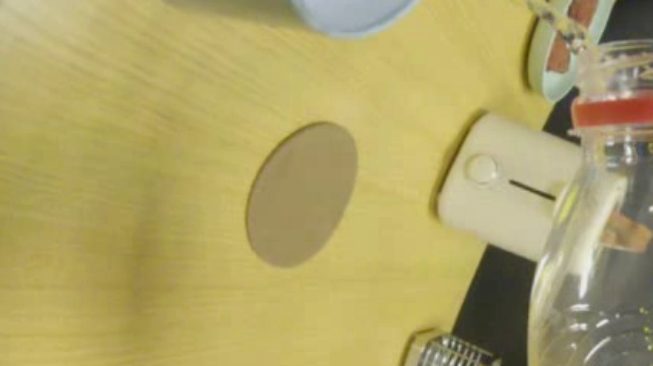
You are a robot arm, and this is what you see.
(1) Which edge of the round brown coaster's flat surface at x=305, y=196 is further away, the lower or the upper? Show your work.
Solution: Normal (right, down, forward): [0.73, 0.33, -0.60]
Result: lower
